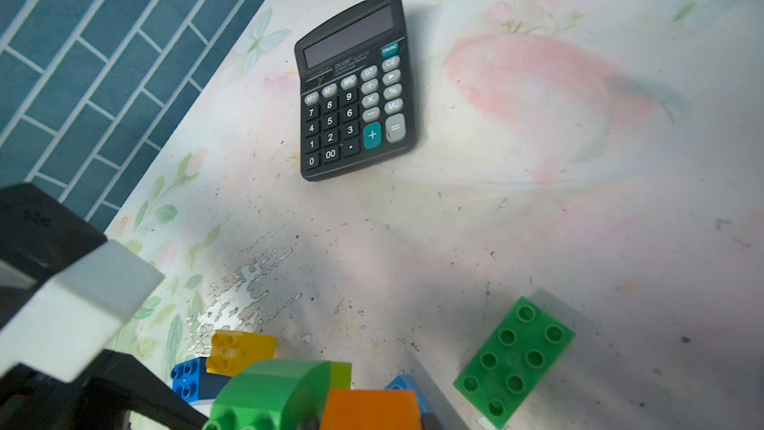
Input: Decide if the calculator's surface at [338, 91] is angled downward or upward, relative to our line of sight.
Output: Up.
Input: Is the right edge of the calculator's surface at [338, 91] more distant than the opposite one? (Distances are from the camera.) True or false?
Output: False.
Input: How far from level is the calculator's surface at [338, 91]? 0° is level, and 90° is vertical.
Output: 10 degrees.
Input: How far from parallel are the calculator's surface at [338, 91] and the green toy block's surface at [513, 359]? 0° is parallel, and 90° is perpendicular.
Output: 7 degrees.
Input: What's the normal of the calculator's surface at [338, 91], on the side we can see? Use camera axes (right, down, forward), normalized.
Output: [-0.35, -0.30, -0.89]
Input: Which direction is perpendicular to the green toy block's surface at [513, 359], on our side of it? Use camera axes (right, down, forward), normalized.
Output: [-0.33, -0.41, -0.85]
